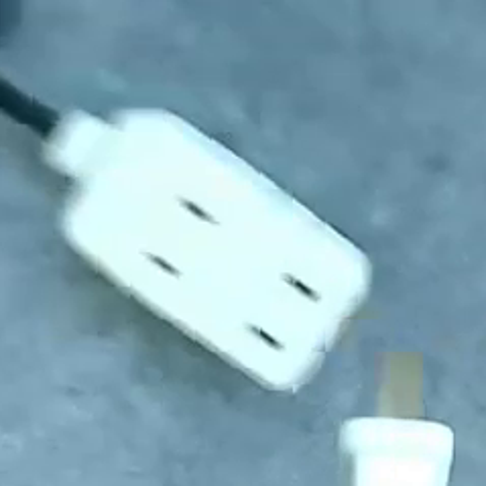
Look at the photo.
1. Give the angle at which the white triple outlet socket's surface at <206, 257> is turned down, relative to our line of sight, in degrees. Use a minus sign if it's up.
7
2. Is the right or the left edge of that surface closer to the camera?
right
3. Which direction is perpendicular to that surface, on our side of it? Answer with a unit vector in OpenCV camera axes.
(-0.21, 0.11, -0.97)
